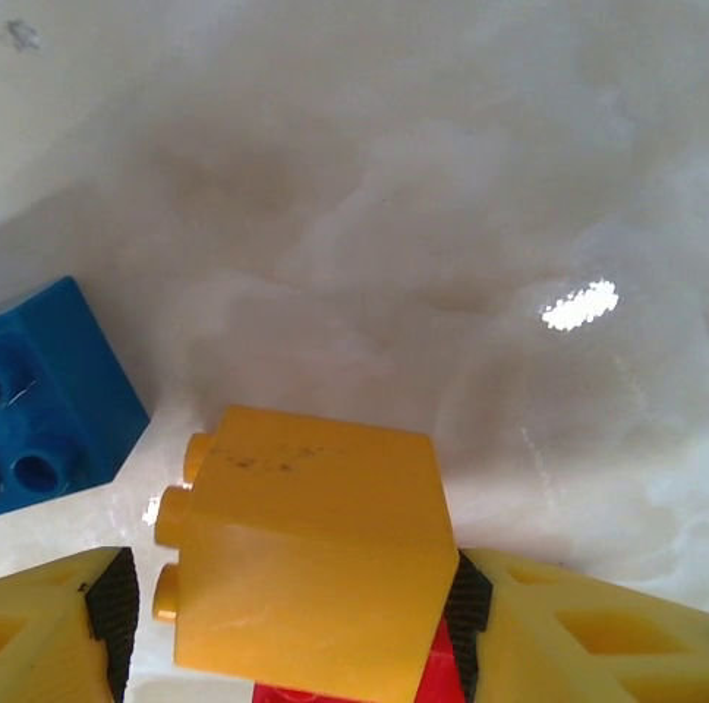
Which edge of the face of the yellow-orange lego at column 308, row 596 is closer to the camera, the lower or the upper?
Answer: Upper.
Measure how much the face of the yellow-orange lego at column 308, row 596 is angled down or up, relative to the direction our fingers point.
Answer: 5 degrees up.
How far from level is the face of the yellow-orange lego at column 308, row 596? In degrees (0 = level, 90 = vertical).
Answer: 3 degrees.
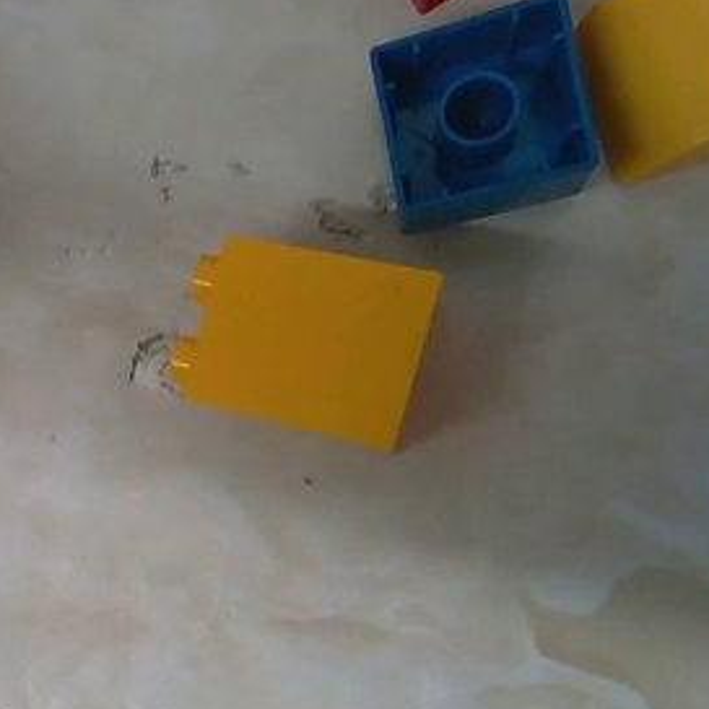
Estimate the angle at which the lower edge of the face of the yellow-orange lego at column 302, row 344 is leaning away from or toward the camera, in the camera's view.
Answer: 7 degrees toward.
